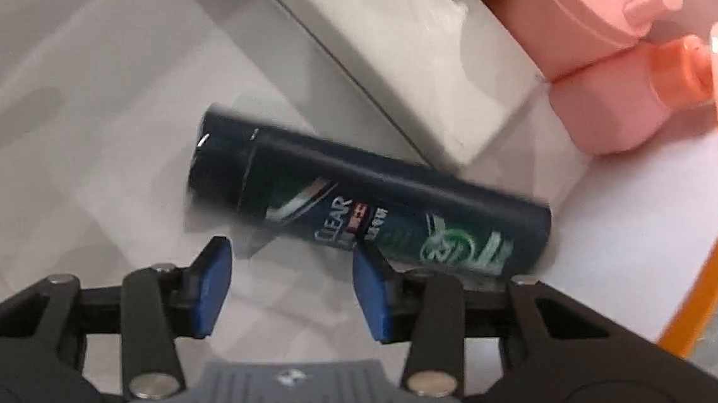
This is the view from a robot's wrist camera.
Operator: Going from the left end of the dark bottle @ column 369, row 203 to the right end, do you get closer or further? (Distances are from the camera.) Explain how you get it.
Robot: Ends: right column 546, row 247; left column 192, row 154
Axis, left to right (right, down, forward): [0.95, 0.25, 0.18]
Result: Further.
